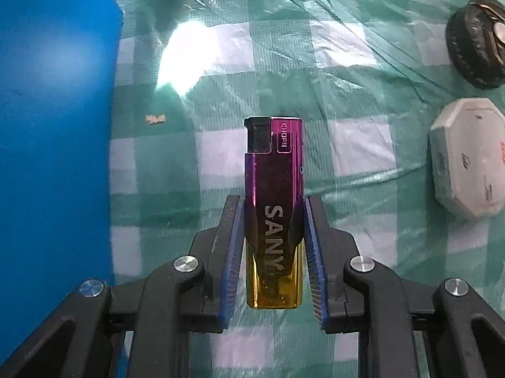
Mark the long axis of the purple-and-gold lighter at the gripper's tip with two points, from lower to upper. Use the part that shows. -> 273,309 and 275,117
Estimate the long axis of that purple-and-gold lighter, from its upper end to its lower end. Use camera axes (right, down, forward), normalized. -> [-0.01, 0.99, 0.15]
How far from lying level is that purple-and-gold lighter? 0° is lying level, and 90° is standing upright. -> 6°
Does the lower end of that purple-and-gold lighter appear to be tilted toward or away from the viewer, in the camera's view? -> Away from the viewer
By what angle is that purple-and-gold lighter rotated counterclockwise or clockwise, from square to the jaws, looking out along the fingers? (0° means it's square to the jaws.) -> 0°
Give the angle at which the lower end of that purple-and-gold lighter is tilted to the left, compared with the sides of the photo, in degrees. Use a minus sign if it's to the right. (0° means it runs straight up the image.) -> 1
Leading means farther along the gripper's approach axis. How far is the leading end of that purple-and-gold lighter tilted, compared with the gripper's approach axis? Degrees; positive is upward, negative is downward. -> 71
